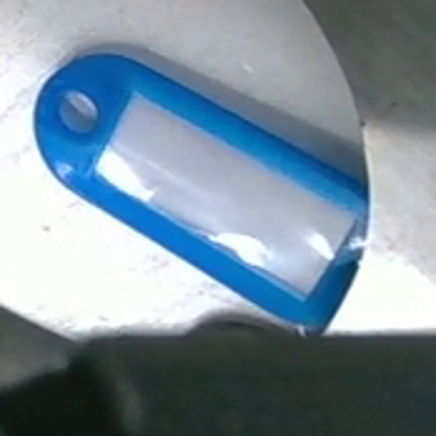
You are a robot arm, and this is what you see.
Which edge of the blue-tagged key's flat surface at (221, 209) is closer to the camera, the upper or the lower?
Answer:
the upper edge
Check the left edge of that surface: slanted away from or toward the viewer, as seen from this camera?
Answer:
away from the viewer
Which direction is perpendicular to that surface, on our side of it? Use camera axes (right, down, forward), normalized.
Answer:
(-0.32, 0.34, -0.88)
